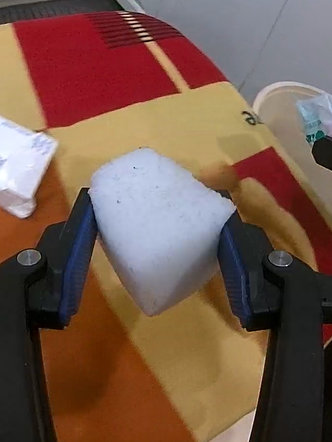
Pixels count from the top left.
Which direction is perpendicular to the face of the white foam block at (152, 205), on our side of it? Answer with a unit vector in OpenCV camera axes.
x=0.04, y=-0.51, z=-0.86

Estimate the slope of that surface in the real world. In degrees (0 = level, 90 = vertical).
14°.

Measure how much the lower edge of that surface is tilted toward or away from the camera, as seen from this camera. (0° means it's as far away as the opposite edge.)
Toward by 34°.

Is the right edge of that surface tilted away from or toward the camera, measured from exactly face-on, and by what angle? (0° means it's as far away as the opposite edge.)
0°.

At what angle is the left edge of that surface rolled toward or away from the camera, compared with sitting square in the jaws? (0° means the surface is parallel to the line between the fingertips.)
0°.

